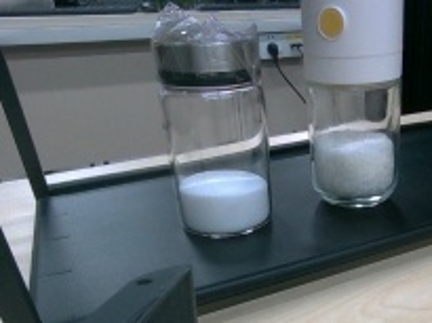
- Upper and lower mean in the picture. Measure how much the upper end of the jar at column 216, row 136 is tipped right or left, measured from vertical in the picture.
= 5 degrees left
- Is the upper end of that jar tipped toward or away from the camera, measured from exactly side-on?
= Toward
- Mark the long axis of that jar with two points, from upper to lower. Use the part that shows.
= column 205, row 24 and column 226, row 236
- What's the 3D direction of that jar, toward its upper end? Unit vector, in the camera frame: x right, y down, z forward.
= [-0.07, -0.95, -0.30]
